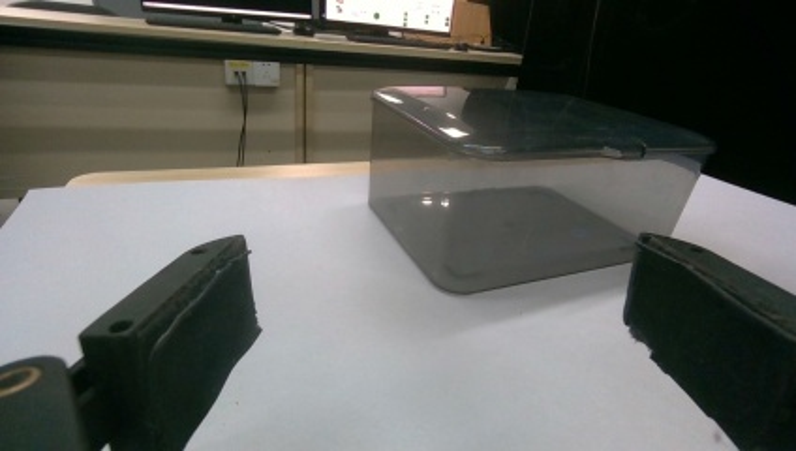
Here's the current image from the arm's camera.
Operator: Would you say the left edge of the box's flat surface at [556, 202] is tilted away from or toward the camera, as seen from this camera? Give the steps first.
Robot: Normal (right, down, forward): (0.37, 0.47, -0.80)
Result: toward
